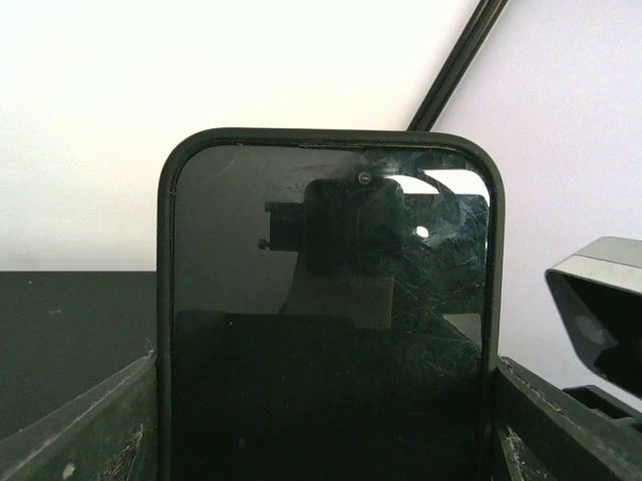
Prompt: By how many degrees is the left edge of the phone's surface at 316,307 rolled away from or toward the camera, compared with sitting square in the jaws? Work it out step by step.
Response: Normal (right, down, forward): (0.01, 0.03, -1.00)
Line between the fingertips: (1.00, 0.00, -0.02)
Result: Toward by 2 degrees.

